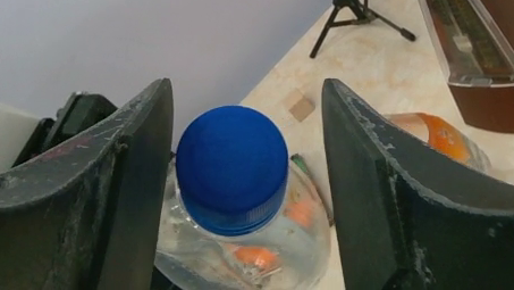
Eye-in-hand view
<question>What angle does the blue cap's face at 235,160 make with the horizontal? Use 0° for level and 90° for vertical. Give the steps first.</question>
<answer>Normal (right, down, forward): x=0.15, y=-0.28, z=-0.95
Up: x=-0.61, y=-0.55, z=-0.57
Result: 53°</answer>
